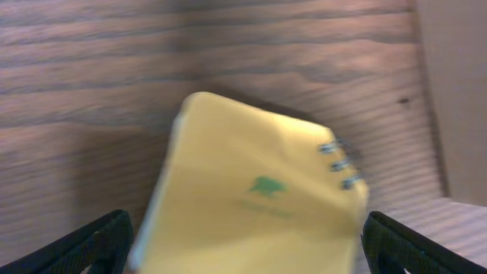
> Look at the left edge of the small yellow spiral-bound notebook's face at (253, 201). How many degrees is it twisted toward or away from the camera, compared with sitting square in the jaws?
toward by 3°
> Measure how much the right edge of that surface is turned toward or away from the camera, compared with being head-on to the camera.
away by 5°
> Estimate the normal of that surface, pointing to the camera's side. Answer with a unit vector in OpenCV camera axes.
(0.04, -0.14, -0.99)
